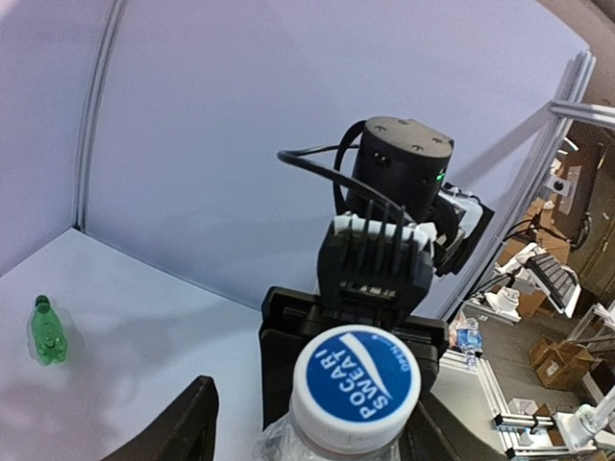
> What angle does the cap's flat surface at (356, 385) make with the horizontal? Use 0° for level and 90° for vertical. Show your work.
Normal (right, down, forward): x=-0.02, y=-0.65, z=-0.76
Up: x=0.36, y=-0.84, z=-0.40
Result: 32 degrees
